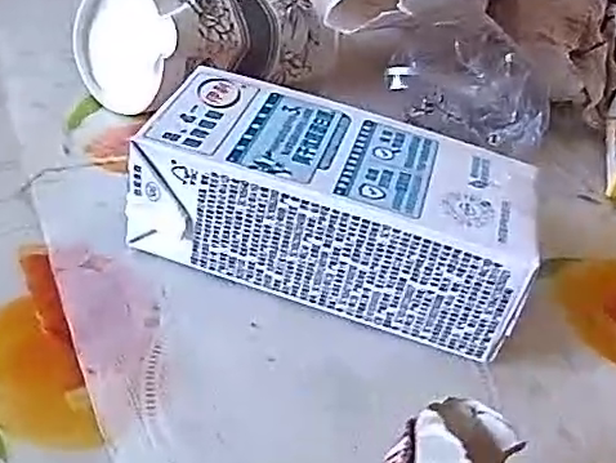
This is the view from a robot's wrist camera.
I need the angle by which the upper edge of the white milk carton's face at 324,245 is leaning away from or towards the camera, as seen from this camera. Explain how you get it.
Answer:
Normal (right, down, forward): [-0.25, 0.55, -0.80]
Result: 35° towards the camera
